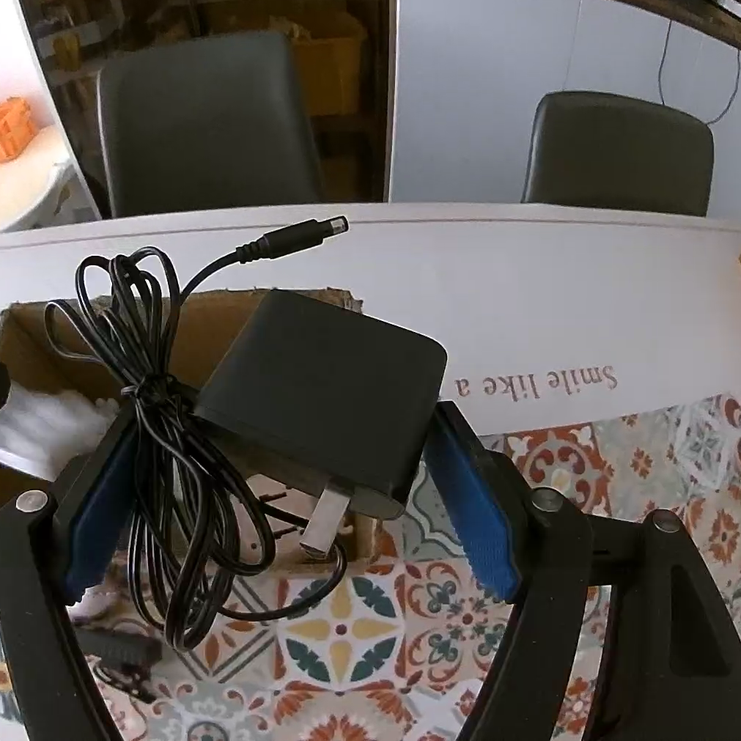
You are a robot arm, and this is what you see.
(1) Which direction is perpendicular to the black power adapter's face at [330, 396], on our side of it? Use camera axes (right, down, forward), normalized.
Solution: [0.14, -0.32, -0.94]
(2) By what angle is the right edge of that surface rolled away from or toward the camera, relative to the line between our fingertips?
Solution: Toward by 2 degrees.
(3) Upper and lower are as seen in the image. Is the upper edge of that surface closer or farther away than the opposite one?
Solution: Farther away.
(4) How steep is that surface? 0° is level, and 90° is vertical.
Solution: 12 degrees.
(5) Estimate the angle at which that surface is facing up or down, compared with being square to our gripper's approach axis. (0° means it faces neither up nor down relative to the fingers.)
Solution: Up by 43 degrees.
